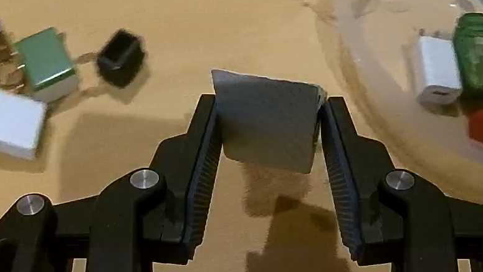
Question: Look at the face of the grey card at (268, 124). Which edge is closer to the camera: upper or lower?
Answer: upper

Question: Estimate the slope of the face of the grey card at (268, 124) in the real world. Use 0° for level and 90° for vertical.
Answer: 72°

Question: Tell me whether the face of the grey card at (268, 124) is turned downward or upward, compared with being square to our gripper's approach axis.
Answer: down

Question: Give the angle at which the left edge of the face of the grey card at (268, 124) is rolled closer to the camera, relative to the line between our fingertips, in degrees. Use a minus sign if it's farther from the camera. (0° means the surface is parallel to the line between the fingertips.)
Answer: -7

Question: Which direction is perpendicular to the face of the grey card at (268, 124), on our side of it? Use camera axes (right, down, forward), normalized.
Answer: x=-0.17, y=0.67, z=-0.72

